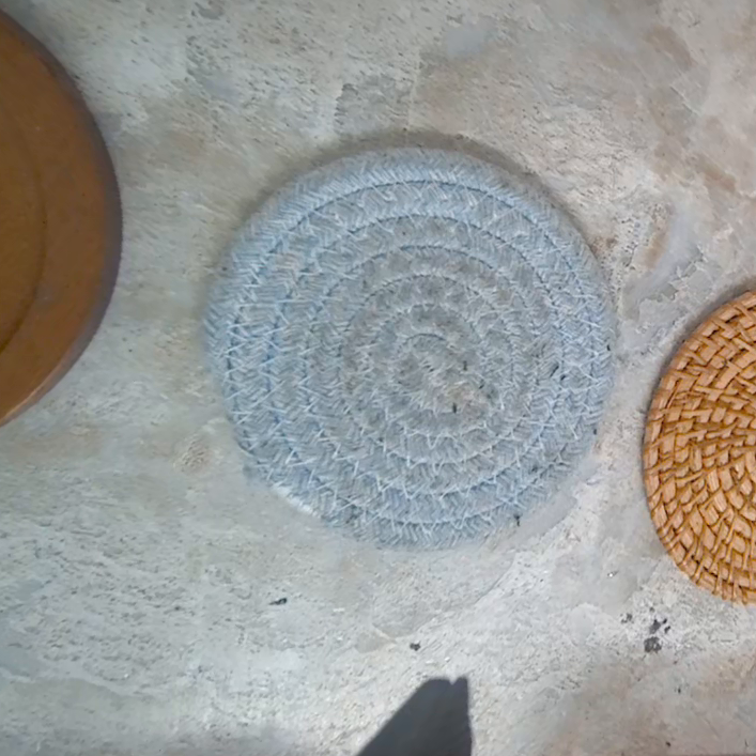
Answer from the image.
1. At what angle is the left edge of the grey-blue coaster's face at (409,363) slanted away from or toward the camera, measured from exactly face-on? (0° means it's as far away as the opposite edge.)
0°
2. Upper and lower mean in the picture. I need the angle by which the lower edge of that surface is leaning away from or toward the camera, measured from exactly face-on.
Away by 11°
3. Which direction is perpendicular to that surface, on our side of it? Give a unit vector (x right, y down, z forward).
x=-0.03, y=0.21, z=-0.98
